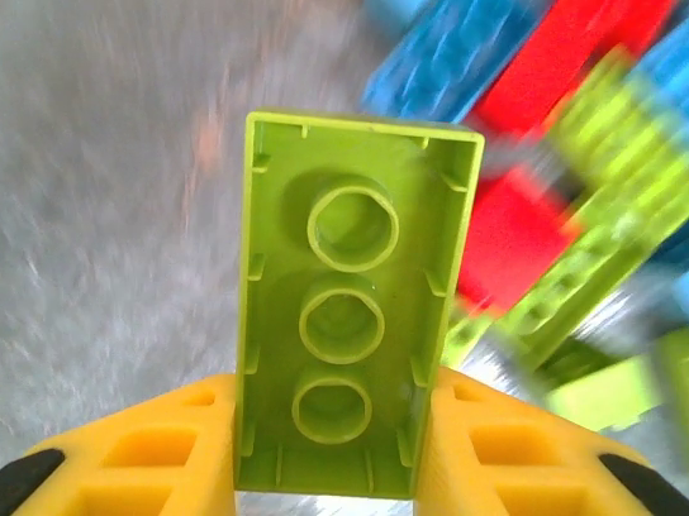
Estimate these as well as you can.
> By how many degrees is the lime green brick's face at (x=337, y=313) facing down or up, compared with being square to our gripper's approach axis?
up by 12 deg
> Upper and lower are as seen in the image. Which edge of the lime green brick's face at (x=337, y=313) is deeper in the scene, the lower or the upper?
lower
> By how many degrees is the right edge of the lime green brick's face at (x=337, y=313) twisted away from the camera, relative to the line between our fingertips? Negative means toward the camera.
6
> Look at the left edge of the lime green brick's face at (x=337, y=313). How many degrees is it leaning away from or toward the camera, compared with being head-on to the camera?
toward by 7 deg
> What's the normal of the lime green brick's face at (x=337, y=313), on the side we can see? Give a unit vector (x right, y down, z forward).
(0.13, 0.32, -0.94)
